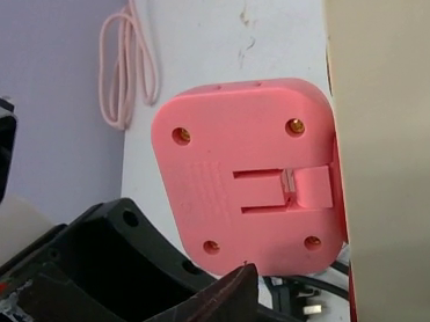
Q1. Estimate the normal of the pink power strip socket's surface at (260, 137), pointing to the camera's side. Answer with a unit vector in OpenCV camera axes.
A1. [-0.35, 0.32, -0.88]

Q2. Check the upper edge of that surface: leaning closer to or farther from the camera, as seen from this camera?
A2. Closer.

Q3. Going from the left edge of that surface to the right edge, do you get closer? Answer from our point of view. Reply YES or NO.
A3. YES

